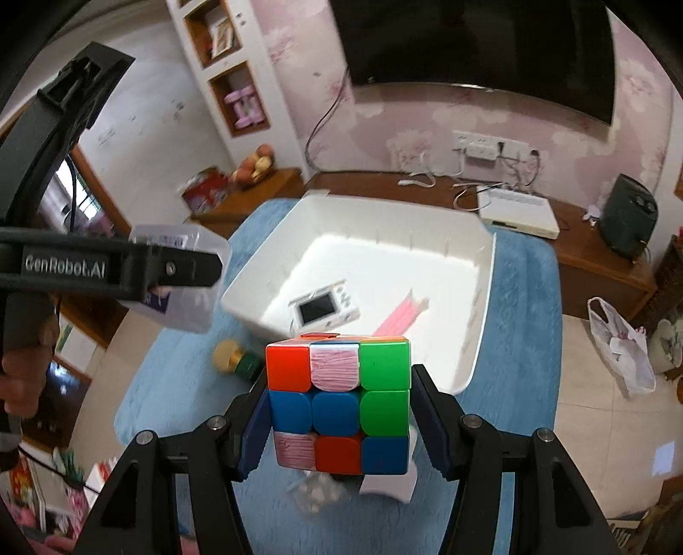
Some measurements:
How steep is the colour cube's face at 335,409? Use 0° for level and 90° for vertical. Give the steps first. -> Normal (right, down, forward): [-0.18, -0.11, -0.98]
Up: [-0.22, -0.64, -0.74]
Result: 33°.
